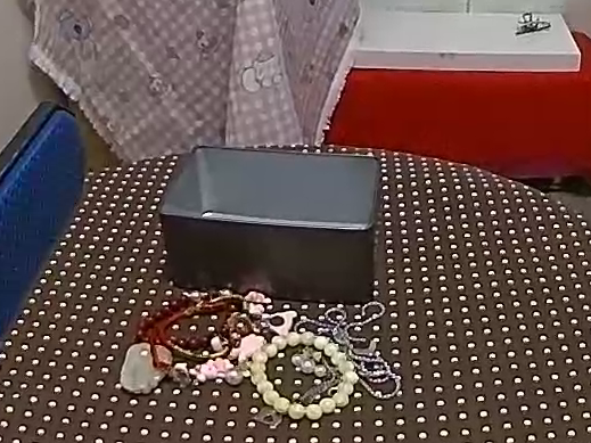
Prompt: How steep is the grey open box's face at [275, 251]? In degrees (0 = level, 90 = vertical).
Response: 89 degrees

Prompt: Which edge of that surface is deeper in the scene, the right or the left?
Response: the left edge

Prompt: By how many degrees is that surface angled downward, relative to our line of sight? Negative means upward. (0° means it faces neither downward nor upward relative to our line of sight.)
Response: 38

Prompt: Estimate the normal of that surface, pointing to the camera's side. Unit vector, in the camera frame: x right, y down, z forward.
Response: x=-0.17, y=0.57, z=-0.80

